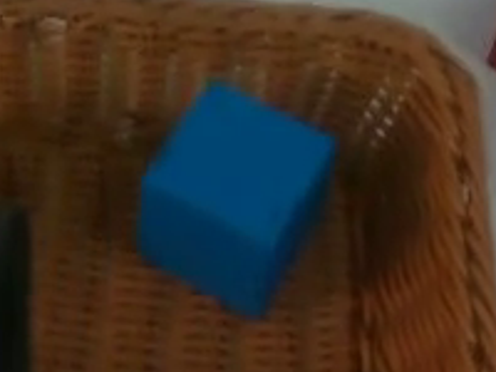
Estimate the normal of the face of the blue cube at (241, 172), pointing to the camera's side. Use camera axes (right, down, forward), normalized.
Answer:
x=0.09, y=-0.54, z=-0.84
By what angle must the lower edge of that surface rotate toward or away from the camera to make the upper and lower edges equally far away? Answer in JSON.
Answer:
{"turn": "away", "degrees": 33}
